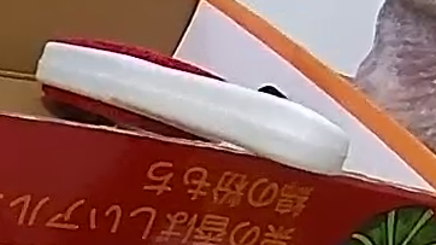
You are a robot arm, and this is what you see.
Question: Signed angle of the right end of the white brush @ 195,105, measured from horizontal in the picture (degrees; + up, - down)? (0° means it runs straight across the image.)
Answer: -16

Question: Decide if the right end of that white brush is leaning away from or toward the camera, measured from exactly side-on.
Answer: toward

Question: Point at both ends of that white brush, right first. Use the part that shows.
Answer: 349,153 and 37,65

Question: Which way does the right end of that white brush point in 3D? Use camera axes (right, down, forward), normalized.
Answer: (0.49, 0.13, -0.86)

